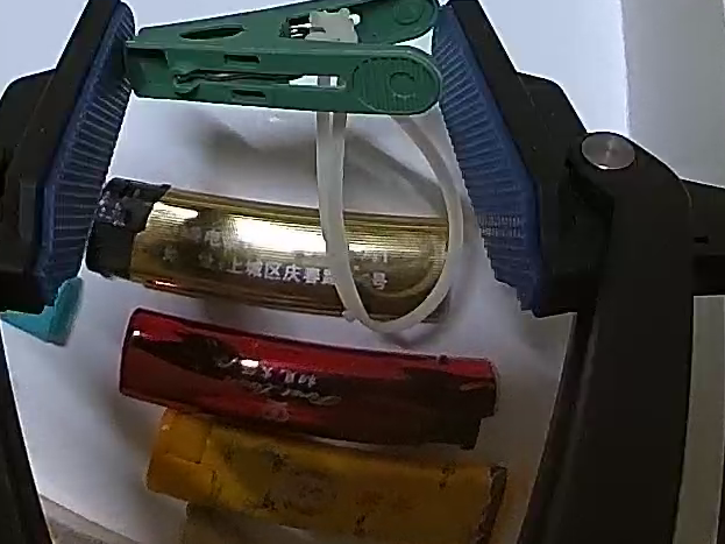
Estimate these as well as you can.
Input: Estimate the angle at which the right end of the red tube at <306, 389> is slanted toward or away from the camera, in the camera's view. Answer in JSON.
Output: {"direction": "toward", "degrees": 3}
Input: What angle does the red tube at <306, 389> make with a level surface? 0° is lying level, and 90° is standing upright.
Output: 0 degrees
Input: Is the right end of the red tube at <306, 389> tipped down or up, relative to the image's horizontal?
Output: Down
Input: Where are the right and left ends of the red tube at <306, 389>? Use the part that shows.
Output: <494, 408> and <122, 347>
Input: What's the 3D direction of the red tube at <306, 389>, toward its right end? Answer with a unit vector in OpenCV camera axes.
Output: [0.99, 0.15, -0.01]
